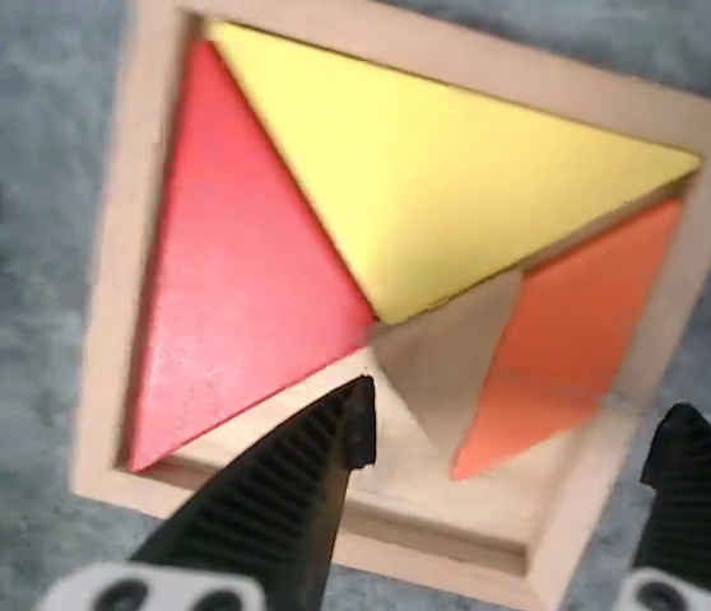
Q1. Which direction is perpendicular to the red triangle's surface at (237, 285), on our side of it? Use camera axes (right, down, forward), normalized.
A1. [-0.19, 0.29, -0.94]

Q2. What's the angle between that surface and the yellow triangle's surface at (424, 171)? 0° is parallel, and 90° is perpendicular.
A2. 1 degree

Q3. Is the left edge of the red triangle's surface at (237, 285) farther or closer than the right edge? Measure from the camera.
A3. farther

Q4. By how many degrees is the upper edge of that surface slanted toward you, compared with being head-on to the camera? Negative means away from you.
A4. 16

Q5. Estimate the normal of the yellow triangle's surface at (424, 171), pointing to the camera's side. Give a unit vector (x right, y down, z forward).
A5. [-0.17, 0.30, -0.94]

